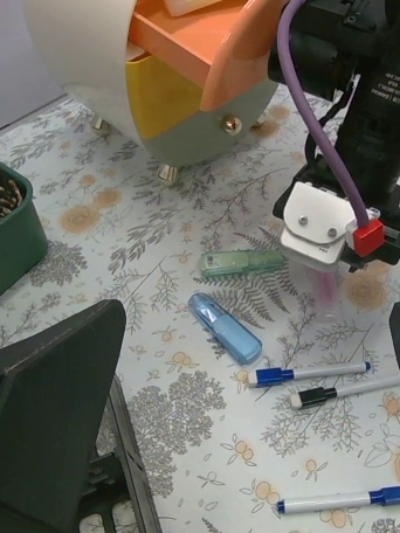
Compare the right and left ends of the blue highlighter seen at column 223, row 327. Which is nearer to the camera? the right end
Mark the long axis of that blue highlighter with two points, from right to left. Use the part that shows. column 255, row 359 and column 192, row 296
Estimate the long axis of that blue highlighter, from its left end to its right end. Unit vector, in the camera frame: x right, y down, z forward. (0.63, 0.60, -0.49)
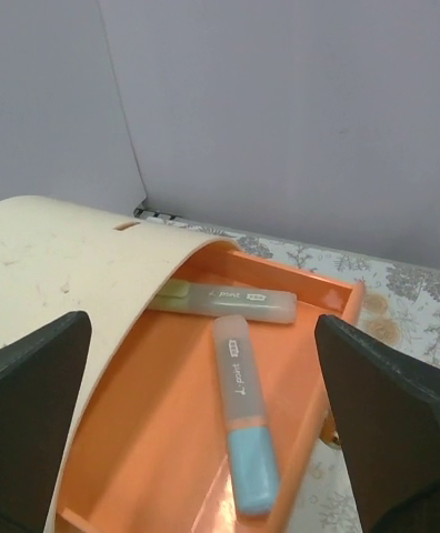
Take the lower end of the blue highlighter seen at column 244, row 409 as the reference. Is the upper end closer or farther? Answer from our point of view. farther
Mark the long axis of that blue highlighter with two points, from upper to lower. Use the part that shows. column 230, row 315 and column 260, row 515
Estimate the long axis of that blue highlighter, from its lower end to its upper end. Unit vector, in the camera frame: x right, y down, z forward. (-0.10, -0.69, 0.72)
